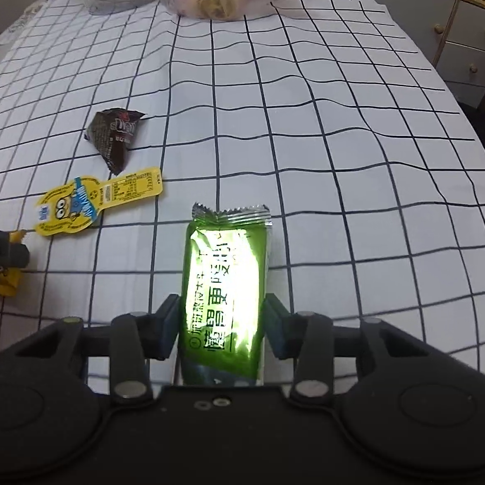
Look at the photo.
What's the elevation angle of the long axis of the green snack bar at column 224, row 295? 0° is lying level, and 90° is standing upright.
5°
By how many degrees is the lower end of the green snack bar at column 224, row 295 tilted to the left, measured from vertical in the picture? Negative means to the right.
4
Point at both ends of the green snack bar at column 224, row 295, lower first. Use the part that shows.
column 218, row 387 and column 230, row 203
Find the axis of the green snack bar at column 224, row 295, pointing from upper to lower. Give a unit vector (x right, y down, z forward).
x=-0.04, y=0.96, z=-0.29
